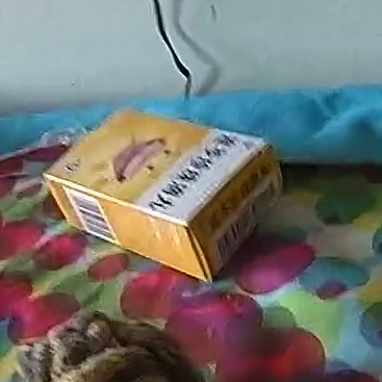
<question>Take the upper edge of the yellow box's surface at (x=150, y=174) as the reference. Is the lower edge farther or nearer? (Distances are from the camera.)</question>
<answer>Nearer</answer>
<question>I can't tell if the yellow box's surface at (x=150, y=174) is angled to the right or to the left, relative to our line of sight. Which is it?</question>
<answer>Left</answer>
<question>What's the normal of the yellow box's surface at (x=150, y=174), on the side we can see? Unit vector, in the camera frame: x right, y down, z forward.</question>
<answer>x=-0.29, y=-0.76, z=-0.59</answer>
